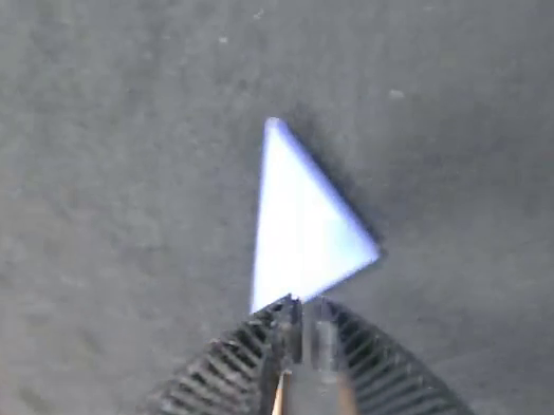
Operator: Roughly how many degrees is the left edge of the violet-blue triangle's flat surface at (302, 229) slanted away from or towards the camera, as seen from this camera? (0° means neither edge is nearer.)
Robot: Away by 7°
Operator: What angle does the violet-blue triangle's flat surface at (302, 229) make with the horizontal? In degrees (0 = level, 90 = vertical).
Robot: 2°
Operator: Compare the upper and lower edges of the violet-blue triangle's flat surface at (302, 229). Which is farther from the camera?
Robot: Lower
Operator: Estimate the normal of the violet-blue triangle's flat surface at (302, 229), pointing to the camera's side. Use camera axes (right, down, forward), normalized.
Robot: x=-0.16, y=0.32, z=-0.93
